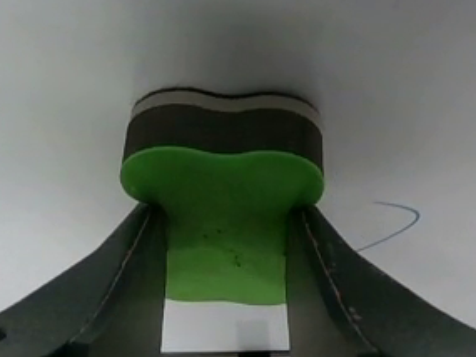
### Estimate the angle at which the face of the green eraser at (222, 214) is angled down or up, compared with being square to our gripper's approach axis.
0°

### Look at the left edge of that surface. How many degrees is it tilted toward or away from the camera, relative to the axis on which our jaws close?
away from the camera by 3°

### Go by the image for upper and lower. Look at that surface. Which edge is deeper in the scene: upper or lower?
the lower edge

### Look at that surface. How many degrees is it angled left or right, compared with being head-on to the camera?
left by 6°

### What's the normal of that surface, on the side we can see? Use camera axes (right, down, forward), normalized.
(-0.04, 0.80, -0.59)

